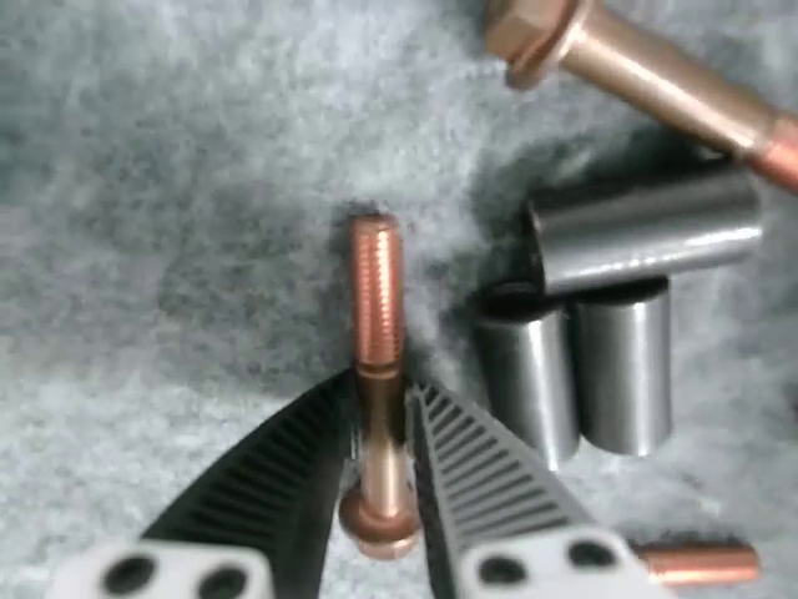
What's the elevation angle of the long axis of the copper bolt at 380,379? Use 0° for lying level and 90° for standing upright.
4°

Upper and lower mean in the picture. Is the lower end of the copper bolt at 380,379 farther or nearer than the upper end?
farther

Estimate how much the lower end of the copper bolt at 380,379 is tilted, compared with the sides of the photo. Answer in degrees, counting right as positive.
1

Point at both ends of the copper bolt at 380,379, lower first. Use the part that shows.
383,558 and 377,216

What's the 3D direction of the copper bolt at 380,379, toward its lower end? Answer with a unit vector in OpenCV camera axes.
x=0.00, y=0.90, z=0.43

